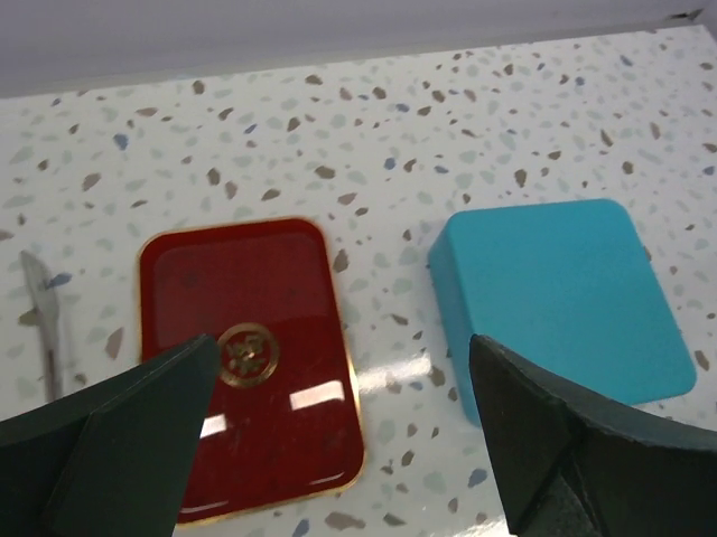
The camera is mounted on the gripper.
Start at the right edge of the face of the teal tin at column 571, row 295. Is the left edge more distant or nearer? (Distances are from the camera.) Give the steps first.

Normal (right, down, forward): x=0.10, y=-0.34, z=-0.93
Result: nearer

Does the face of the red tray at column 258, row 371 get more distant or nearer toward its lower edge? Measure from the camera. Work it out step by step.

Normal (right, down, forward): x=0.10, y=-0.38, z=-0.92
Result: nearer

